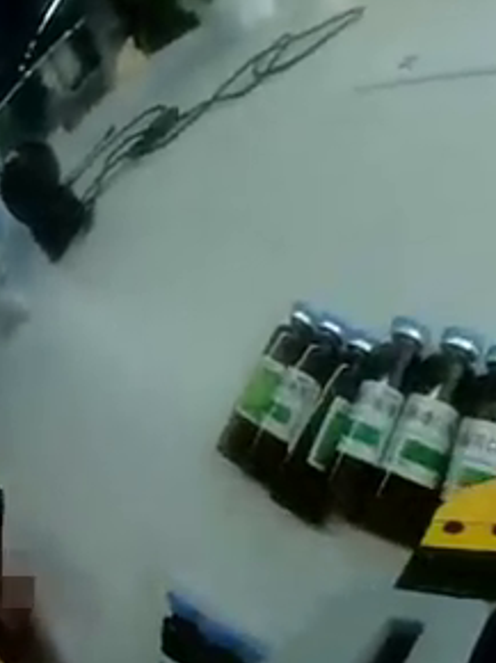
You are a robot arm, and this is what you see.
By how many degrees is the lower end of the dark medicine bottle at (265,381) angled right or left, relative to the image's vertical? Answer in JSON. {"direction": "left", "degrees": 29}
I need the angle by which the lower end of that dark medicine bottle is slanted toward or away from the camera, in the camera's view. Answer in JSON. {"direction": "toward", "degrees": 3}
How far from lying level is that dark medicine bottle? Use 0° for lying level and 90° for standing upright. 1°
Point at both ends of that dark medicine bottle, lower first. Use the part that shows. (226,457) and (310,307)
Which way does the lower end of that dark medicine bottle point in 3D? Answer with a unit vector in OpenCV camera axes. x=-0.57, y=0.81, z=-0.11
